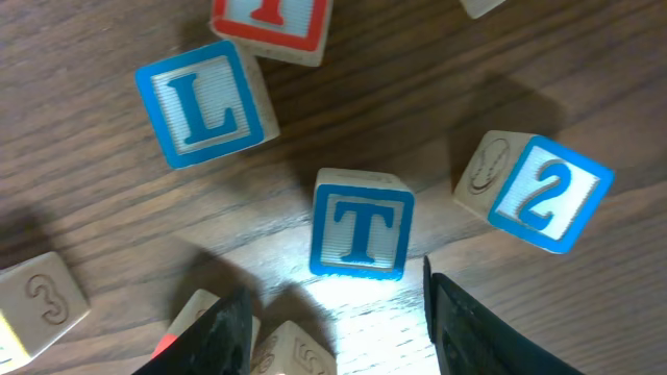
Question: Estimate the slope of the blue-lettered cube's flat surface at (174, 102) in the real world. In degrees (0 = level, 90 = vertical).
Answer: 1 degree

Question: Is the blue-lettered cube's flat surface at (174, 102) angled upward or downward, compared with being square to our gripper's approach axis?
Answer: up

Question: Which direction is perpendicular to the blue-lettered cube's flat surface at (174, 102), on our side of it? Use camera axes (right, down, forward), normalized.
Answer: (0.04, 0.18, -0.98)

